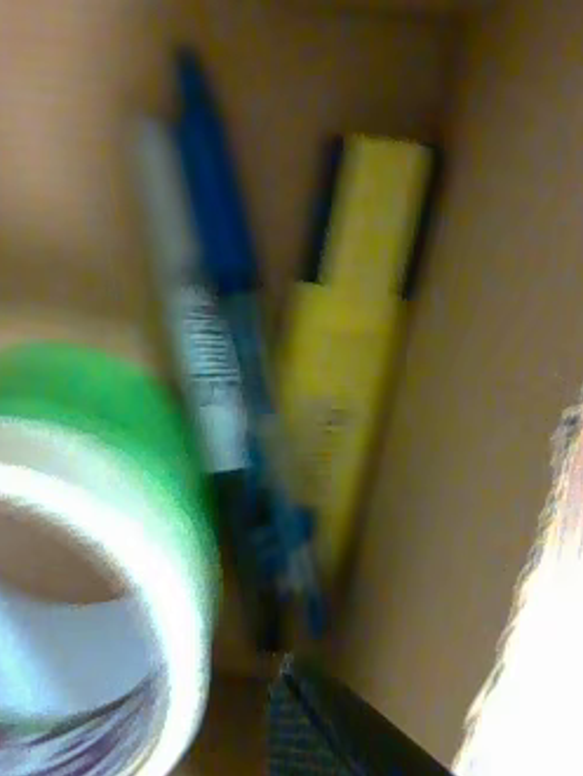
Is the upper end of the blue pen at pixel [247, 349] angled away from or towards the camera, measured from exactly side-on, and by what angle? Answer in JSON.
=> {"direction": "towards", "degrees": 4}
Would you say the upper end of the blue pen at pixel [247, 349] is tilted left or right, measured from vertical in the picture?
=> Left.
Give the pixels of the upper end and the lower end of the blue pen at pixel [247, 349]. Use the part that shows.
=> [186, 48] and [304, 638]
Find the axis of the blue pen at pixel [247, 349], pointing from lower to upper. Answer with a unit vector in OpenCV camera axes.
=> [-0.19, -0.98, -0.12]
